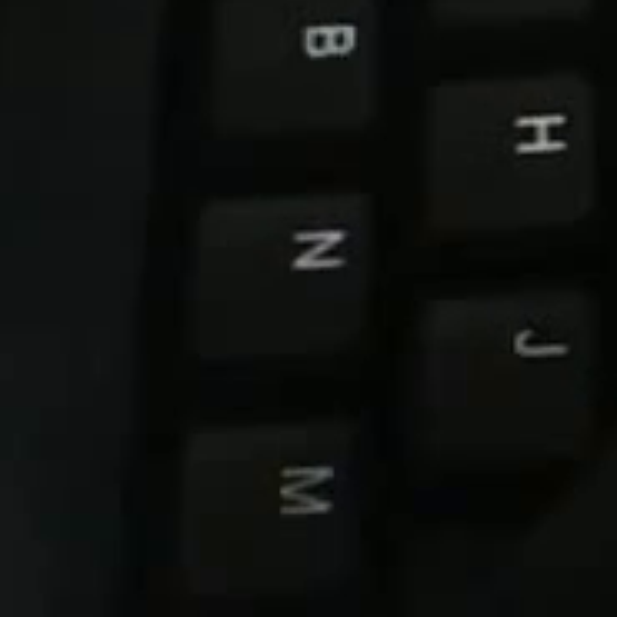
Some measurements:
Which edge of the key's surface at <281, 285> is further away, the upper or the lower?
upper

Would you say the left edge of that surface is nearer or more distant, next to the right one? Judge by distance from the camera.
more distant

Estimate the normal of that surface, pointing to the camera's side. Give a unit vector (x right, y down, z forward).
(-0.29, -0.15, -0.95)

